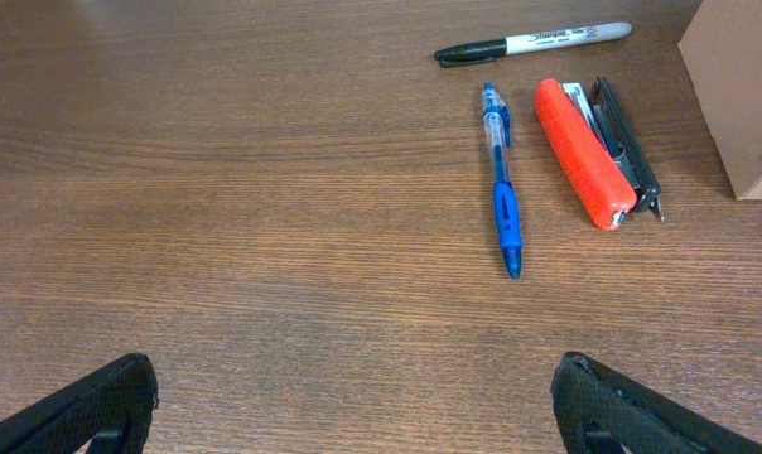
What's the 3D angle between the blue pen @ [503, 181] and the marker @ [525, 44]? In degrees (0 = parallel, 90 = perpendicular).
82 degrees
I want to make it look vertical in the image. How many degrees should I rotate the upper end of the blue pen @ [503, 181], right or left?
Turn it right by 7 degrees
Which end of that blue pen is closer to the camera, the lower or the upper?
The lower end
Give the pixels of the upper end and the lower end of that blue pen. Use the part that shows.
[491, 81] and [514, 279]
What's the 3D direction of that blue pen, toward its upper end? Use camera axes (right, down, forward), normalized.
[0.07, -0.83, 0.55]
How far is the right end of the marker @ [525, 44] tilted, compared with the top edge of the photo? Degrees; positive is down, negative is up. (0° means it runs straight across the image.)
-9
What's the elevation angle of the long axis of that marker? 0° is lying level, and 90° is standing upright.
1 degree
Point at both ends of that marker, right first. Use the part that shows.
[631, 27] and [434, 59]
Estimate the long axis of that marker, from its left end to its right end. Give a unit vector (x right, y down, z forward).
[0.99, -0.13, -0.06]
